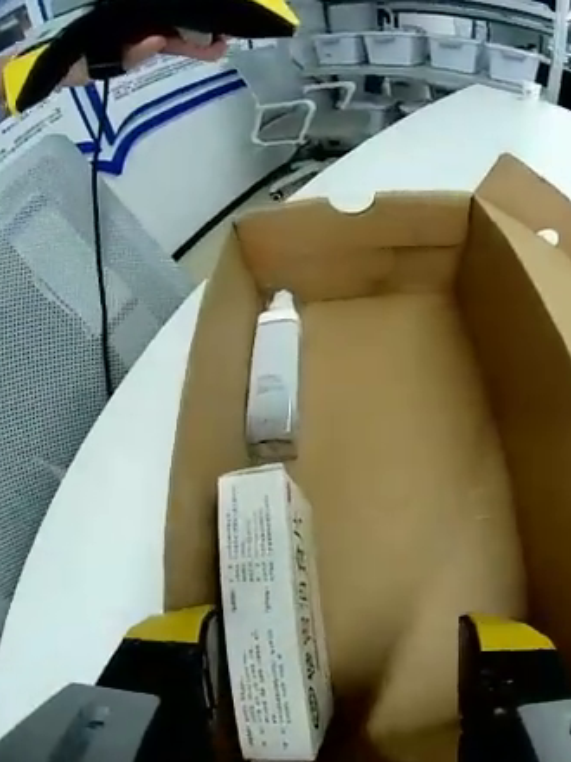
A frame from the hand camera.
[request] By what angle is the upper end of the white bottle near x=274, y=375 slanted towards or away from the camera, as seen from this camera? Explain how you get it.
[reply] Ends: upper x=282, y=291; lower x=269, y=460
Axis, lower to upper (right, down, forward): (0.05, -0.85, 0.52)
Result: away from the camera by 34 degrees
